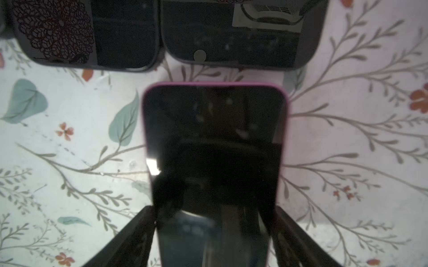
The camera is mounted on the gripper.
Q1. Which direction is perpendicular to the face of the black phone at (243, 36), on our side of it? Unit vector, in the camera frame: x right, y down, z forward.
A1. [-0.05, 0.31, -0.95]

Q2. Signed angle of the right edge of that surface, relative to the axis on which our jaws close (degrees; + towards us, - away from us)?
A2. 4

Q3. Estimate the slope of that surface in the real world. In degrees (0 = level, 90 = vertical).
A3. 2°

